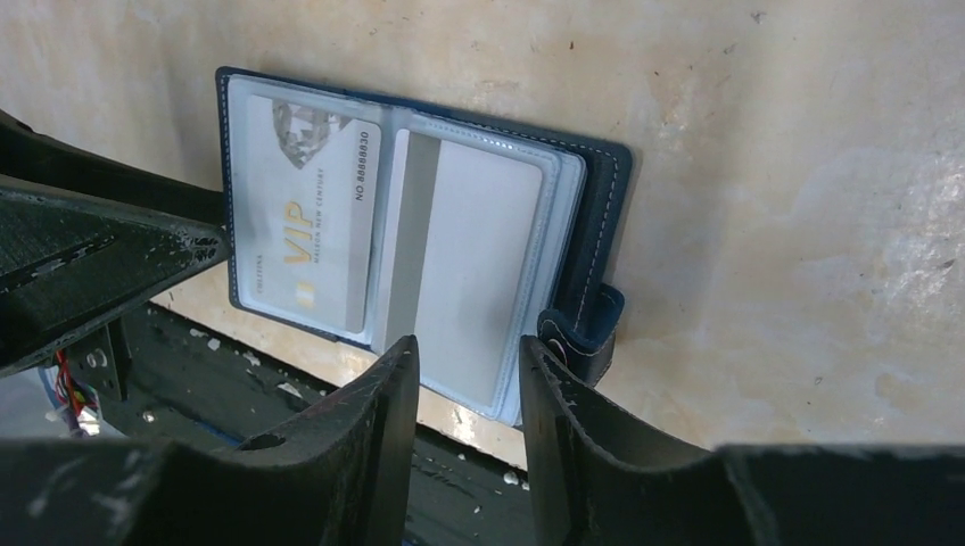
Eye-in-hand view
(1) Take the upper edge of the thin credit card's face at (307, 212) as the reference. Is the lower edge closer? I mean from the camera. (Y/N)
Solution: N
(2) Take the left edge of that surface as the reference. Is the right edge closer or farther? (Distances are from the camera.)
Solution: closer
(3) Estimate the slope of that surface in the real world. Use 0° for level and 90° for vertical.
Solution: 12 deg
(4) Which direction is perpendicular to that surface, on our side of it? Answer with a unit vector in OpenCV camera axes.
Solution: [-0.31, 0.32, -0.90]
